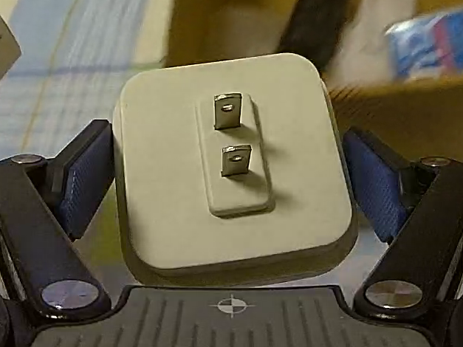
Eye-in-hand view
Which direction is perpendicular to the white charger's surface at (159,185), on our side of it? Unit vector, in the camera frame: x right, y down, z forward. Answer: x=0.00, y=-0.37, z=-0.93
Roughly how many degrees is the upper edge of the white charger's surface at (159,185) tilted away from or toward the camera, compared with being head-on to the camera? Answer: 20° away from the camera
